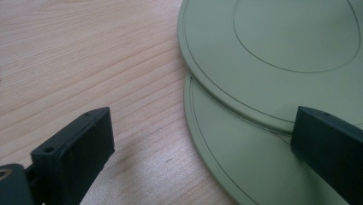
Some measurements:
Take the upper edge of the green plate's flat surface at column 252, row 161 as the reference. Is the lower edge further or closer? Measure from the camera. closer
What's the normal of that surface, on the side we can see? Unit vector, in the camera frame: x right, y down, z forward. x=-0.03, y=-0.44, z=-0.90
